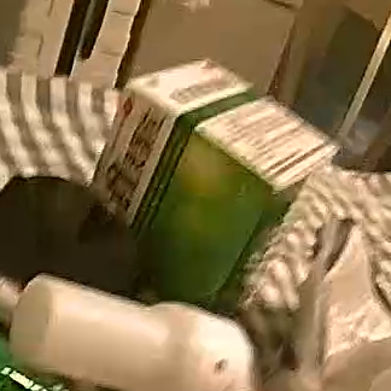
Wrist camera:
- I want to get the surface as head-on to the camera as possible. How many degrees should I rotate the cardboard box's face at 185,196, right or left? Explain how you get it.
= Normal (right, down, forward): x=-0.45, y=0.23, z=-0.86
Result: Turn it 28° right
